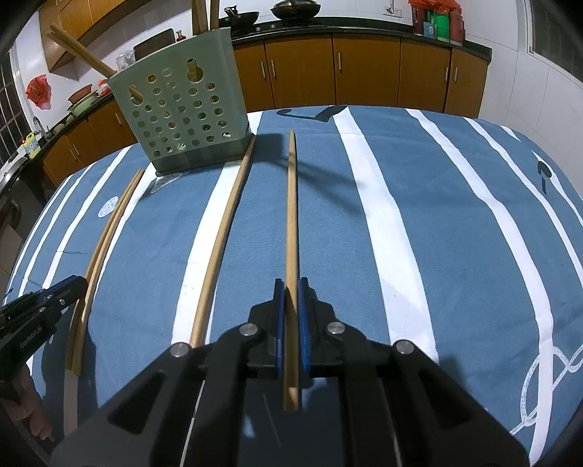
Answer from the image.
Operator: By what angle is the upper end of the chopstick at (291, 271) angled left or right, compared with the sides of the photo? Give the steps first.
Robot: Ends: upper (292, 129); lower (291, 411)
Result: 0°
